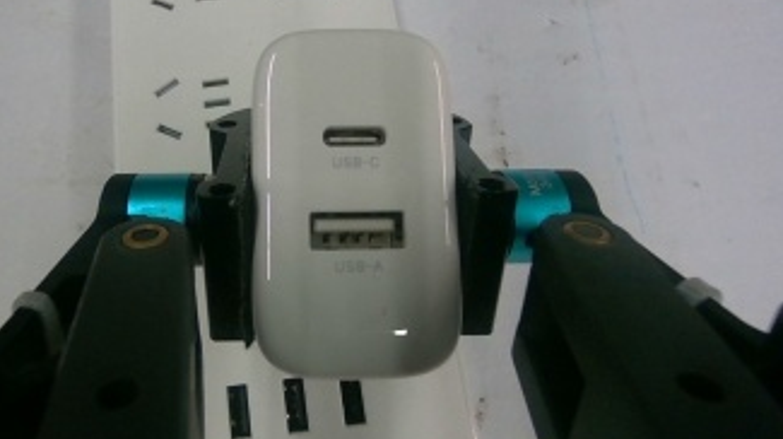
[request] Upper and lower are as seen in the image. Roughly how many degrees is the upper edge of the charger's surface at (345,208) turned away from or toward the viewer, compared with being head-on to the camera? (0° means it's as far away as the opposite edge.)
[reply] 8 degrees away from the viewer
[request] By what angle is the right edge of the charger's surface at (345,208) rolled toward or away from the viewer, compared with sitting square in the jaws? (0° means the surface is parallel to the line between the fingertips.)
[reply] 5 degrees toward the viewer
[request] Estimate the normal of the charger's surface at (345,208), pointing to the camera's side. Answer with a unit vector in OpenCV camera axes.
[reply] (0.10, -0.11, -0.99)
